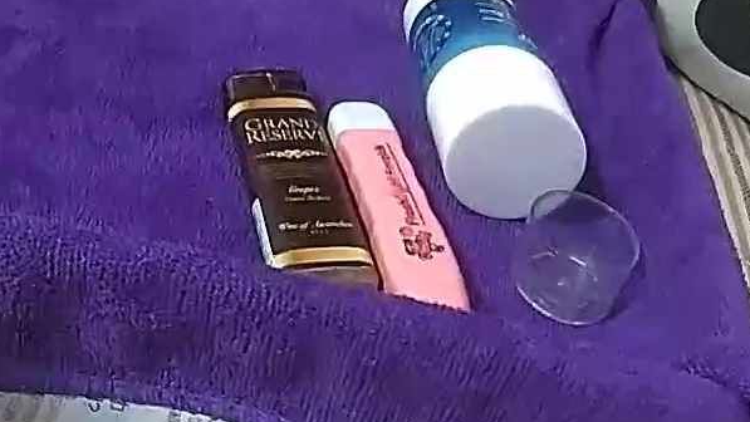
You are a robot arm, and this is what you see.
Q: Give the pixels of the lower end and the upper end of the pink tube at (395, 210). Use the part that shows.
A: (441, 321) and (344, 101)
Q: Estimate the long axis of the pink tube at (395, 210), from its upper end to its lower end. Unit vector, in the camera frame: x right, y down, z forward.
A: [0.27, 0.66, -0.70]
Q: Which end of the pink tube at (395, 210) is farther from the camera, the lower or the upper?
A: Upper.
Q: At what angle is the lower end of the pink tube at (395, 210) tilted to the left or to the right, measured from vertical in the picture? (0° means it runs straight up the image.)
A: 24° right.
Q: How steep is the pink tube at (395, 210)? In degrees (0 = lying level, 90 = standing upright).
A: 1°.
